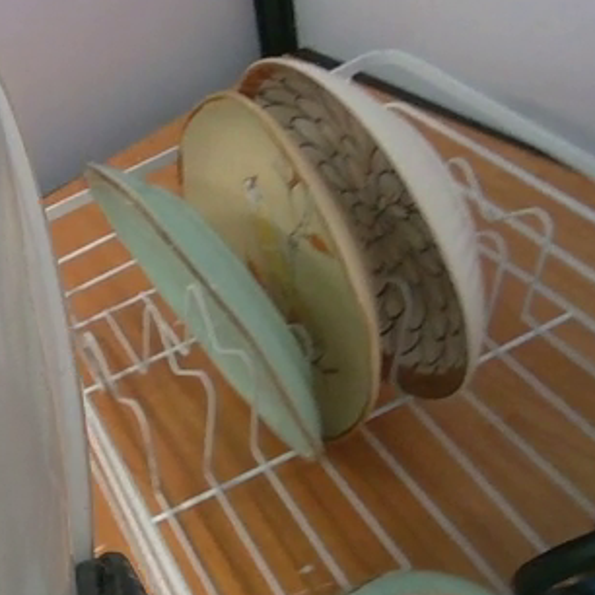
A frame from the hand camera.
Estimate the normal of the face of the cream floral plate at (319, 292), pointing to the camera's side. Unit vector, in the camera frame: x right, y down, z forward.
x=-0.89, y=0.24, z=-0.38
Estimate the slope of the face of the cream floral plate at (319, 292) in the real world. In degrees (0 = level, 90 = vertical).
79 deg
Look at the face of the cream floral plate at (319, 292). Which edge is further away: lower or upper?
lower
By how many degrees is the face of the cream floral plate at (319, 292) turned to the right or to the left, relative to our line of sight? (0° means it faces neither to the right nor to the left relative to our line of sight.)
65 deg left
